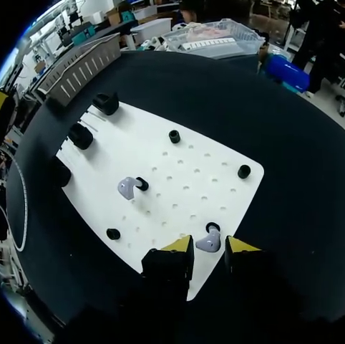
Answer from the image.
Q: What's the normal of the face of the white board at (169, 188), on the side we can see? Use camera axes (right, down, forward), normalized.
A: x=-0.23, y=-0.34, z=-0.91
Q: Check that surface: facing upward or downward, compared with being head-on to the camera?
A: Up
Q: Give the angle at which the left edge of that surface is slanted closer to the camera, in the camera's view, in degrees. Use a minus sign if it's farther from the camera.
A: -15
